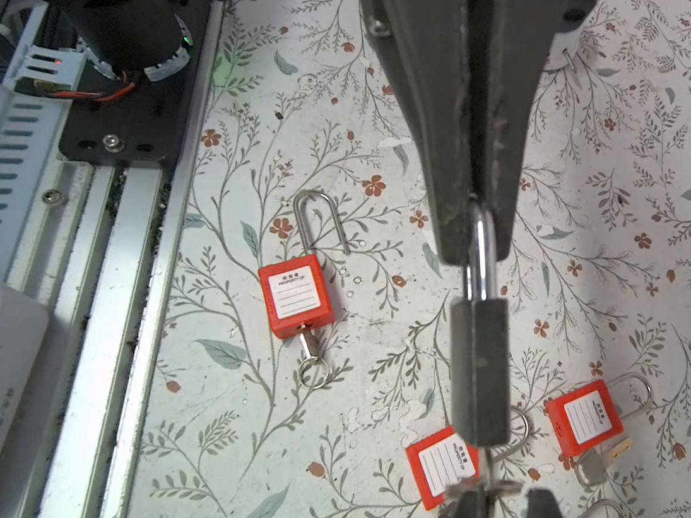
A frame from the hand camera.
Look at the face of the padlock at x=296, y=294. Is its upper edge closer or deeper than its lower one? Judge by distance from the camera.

Deeper

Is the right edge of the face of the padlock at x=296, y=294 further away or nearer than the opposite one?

Nearer

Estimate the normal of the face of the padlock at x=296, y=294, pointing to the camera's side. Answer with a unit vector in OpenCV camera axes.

(-0.10, -0.42, -0.90)

